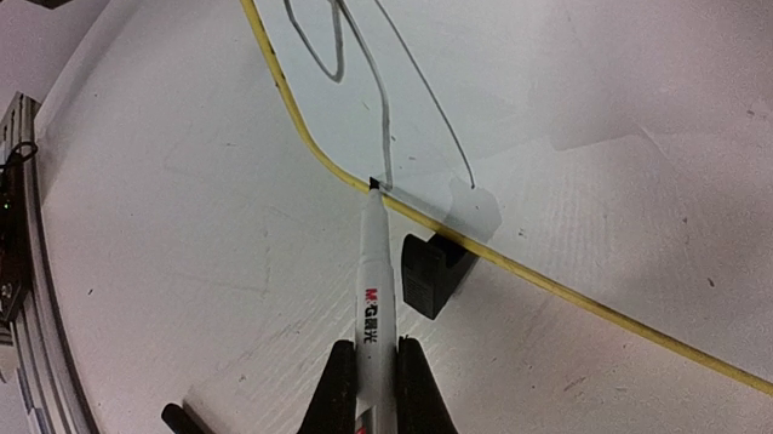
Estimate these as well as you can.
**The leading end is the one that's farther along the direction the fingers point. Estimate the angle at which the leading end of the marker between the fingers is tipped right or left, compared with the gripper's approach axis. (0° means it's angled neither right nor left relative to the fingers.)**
0 deg

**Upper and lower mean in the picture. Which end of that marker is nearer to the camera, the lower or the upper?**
lower

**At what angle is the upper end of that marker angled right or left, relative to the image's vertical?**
0 deg

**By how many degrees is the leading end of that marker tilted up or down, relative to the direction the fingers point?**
8 deg up

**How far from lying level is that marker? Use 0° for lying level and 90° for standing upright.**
28 deg

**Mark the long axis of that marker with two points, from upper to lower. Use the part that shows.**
(x=375, y=178) and (x=377, y=433)

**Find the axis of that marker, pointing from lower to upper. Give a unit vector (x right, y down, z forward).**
x=-0.02, y=-0.70, z=0.71

